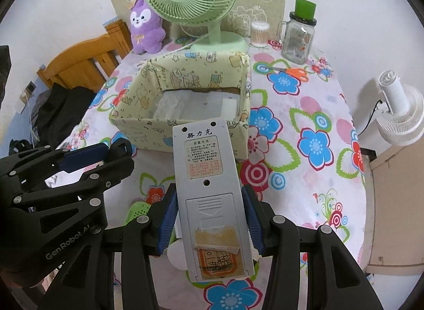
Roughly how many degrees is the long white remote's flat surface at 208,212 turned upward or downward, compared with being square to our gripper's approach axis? 40 deg up
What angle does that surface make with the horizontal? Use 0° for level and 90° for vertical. 3 deg
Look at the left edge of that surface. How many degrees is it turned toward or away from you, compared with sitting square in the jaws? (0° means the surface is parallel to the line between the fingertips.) 5 deg away
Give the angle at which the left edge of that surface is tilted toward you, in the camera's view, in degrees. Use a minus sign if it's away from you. -5
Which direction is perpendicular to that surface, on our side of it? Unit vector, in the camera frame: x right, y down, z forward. x=-0.07, y=-0.37, z=-0.93
